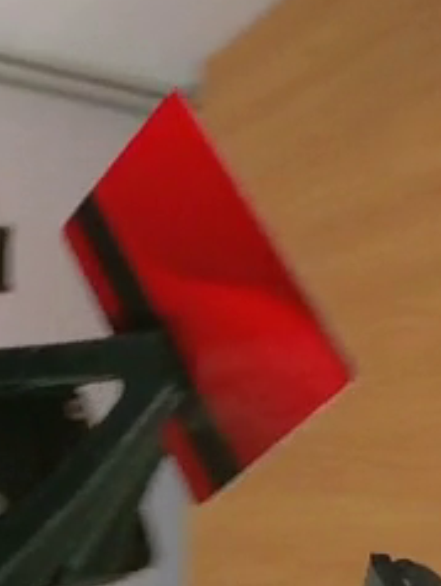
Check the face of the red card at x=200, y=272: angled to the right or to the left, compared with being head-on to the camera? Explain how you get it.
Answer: Normal (right, down, forward): (-0.65, -0.07, -0.76)
Result: Left.
